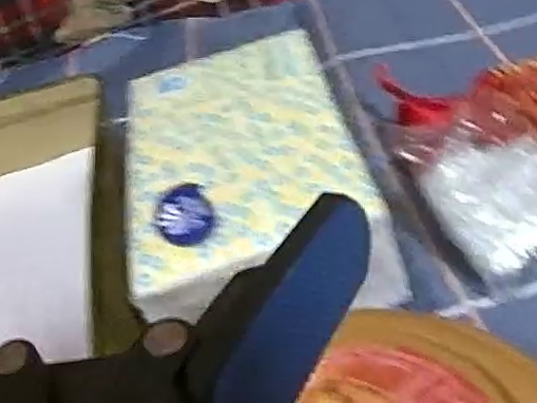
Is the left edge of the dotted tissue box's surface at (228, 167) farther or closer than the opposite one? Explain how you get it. Normal (right, down, forward): [-0.28, -0.68, -0.68]
Result: Farther.
